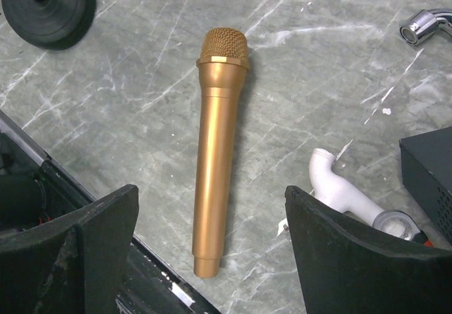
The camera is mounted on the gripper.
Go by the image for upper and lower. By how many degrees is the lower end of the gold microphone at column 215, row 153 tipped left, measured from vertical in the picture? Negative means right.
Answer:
4
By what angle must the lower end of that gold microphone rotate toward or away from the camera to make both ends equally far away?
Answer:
Turn it 6 degrees toward the camera.
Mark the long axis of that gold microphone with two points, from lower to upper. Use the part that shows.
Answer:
column 205, row 278 and column 224, row 28
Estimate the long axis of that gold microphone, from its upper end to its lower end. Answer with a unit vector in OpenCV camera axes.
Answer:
[-0.08, 0.99, 0.10]
